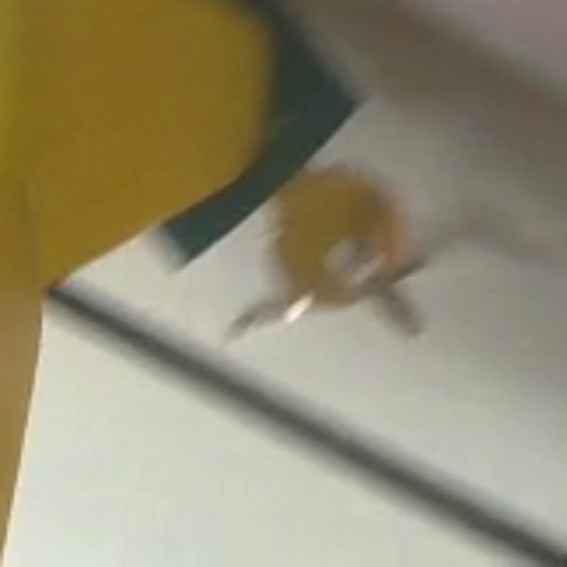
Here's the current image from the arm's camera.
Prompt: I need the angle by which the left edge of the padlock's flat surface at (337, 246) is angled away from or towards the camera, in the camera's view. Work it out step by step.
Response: Normal (right, down, forward): x=-0.24, y=0.04, z=-0.97
Result: 12° away from the camera

